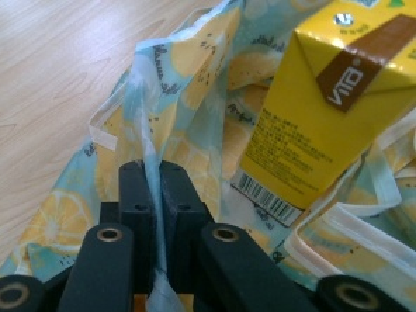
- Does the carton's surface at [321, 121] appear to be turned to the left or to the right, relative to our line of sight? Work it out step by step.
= Normal (right, down, forward): [-0.61, 0.59, -0.53]
Result: Left
